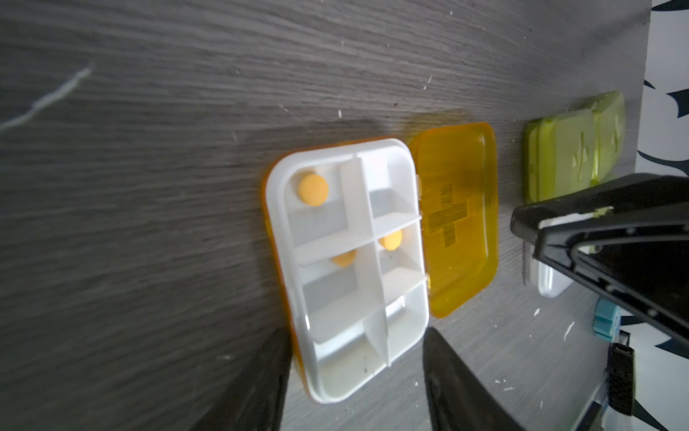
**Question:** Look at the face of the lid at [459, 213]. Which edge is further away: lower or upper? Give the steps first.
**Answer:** Normal (right, down, forward): (0.51, 0.14, -0.85)
Result: Lower.

